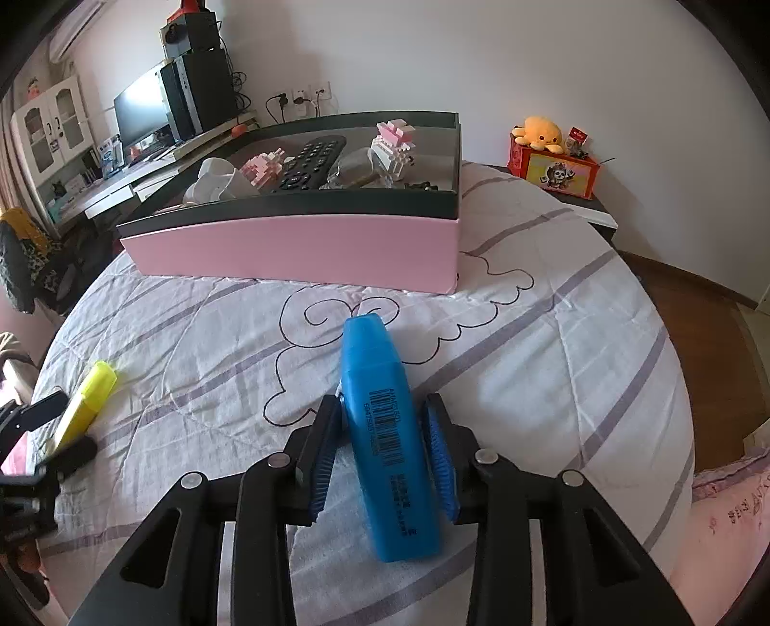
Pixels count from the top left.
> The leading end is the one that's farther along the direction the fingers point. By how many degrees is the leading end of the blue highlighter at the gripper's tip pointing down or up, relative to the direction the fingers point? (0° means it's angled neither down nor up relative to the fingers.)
Up by 44 deg
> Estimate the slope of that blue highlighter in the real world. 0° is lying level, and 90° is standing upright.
8 deg
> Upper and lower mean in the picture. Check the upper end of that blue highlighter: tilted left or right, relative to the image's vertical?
Left
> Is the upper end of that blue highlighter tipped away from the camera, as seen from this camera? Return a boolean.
True
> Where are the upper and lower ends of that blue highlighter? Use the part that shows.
[360, 315] and [412, 559]
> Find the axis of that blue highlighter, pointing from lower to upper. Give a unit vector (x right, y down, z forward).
x=-0.20, y=-0.81, z=0.56
